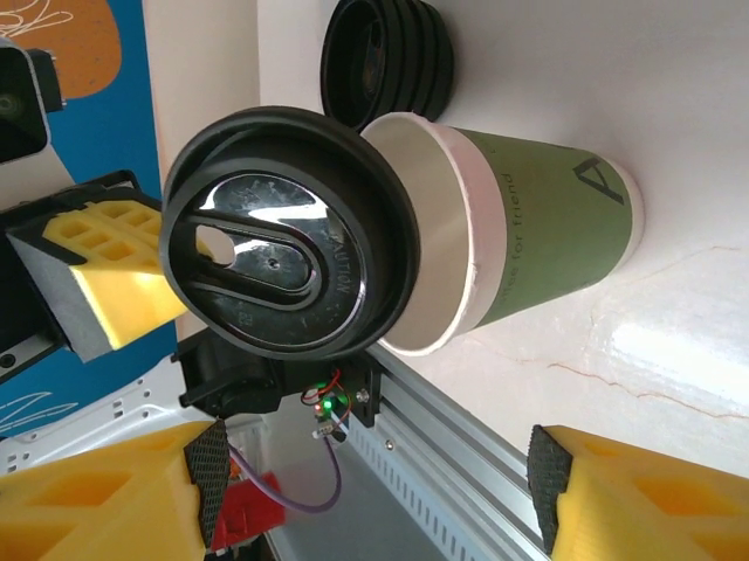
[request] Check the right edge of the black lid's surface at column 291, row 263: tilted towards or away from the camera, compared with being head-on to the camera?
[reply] towards
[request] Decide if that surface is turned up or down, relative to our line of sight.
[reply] down
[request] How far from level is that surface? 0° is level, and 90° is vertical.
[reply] 39 degrees
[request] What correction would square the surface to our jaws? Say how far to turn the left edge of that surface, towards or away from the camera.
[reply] turn it 22 degrees towards the camera
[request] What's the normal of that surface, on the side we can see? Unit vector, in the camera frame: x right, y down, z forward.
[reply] (-0.37, 0.41, -0.83)
